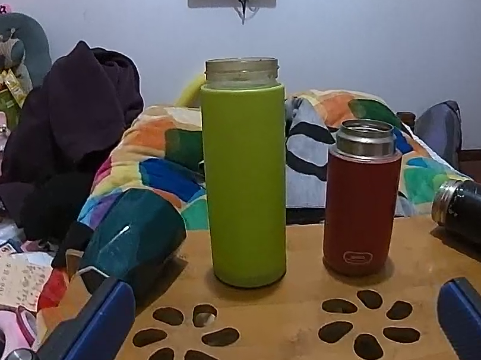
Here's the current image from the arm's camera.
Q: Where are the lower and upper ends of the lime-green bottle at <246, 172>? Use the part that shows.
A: <251, 287> and <243, 58>
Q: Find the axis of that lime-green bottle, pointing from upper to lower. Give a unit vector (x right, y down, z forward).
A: [0.04, 0.93, 0.37]
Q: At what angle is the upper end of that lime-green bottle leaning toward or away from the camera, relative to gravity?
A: 1° away
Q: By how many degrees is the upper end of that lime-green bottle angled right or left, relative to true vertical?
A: 0°
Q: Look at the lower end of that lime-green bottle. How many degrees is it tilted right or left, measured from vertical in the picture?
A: 2° right
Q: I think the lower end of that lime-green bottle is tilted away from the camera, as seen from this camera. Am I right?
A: yes
